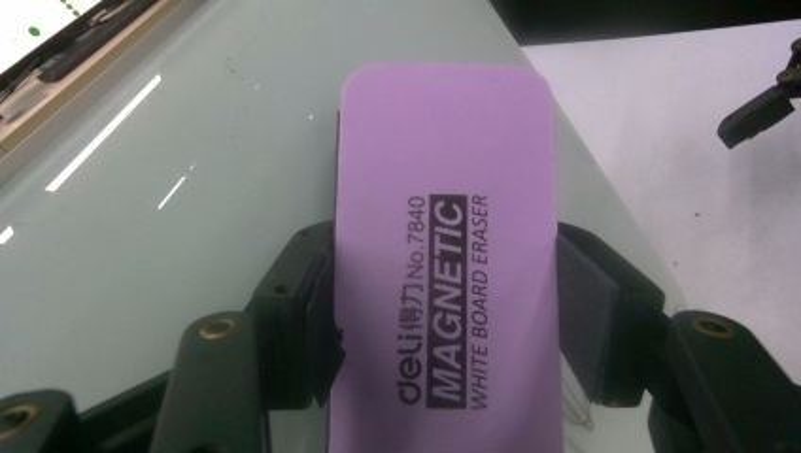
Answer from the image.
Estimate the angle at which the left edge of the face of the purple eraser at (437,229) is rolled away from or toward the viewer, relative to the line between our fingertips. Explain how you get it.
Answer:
Normal (right, down, forward): [-0.01, -0.16, -0.99]
Line between the fingertips: [1.00, 0.00, 0.00]
Result: 1° away from the viewer
